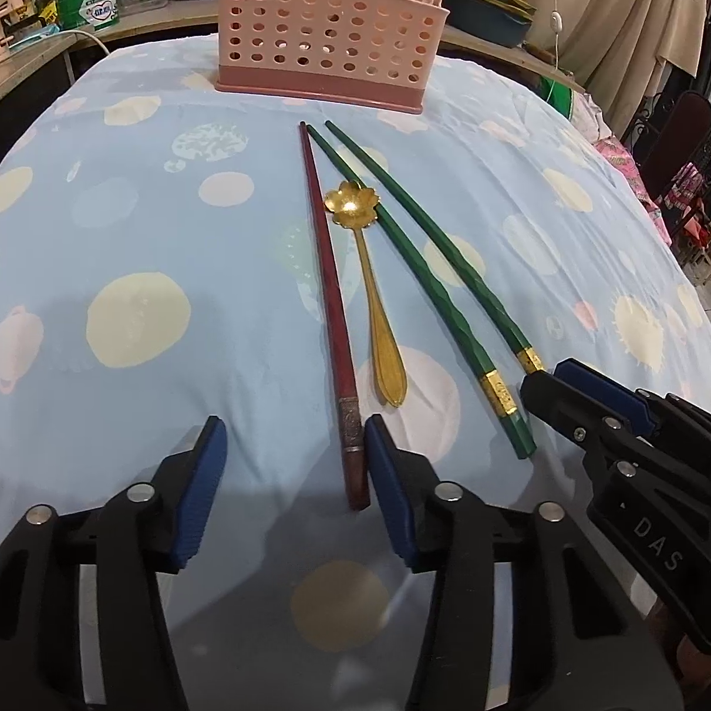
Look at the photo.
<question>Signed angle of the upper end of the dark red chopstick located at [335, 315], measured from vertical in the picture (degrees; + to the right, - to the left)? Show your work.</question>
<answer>Ends: upper [302, 122]; lower [359, 509]
Result: -8</answer>
